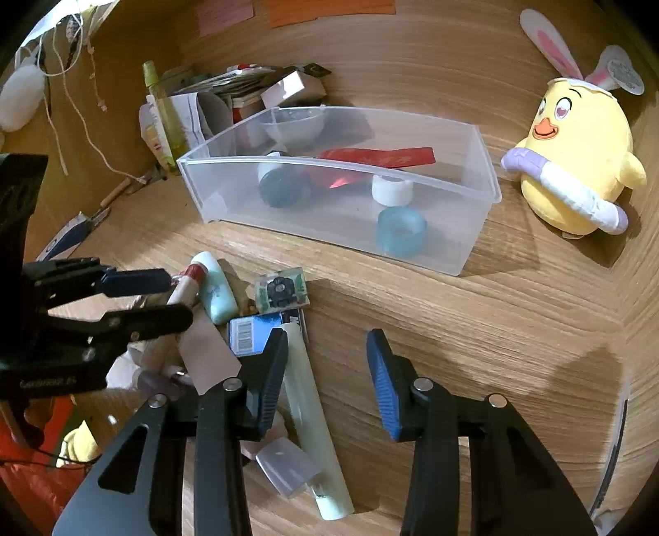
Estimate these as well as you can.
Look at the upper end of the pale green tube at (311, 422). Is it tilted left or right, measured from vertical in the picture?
left

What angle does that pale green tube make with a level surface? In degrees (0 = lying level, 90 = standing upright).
5 degrees

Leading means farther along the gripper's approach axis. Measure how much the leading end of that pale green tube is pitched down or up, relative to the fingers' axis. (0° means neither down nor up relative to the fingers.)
38 degrees up

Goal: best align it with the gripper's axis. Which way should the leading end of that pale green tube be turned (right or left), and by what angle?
turn it 20 degrees right

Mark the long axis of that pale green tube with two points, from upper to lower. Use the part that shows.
(286, 323) and (342, 518)

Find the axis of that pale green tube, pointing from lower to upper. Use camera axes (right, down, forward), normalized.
x=-0.28, y=-0.75, z=0.60

